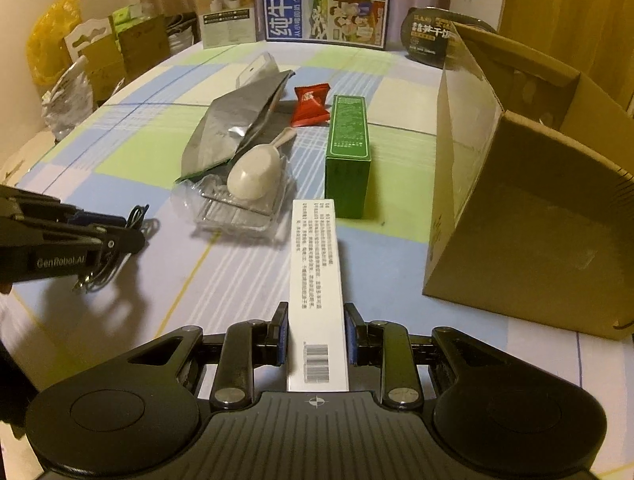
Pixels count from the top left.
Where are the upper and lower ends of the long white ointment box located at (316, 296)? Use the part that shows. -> (311, 198) and (321, 393)
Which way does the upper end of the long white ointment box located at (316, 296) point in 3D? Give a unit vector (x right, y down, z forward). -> x=-0.04, y=-0.74, z=0.67
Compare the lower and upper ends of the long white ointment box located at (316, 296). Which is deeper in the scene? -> The upper end
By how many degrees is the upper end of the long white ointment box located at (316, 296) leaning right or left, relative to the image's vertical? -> Left by 3°
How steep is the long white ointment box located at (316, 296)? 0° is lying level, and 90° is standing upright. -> 4°
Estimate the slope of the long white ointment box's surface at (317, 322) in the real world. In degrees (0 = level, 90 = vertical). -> 4°
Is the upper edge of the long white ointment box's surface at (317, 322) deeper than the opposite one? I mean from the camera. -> Yes
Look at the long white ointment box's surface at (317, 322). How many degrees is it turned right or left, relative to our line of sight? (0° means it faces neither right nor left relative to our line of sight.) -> Left by 1°
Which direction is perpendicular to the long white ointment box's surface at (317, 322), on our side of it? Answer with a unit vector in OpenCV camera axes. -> x=-0.02, y=-0.68, z=-0.74
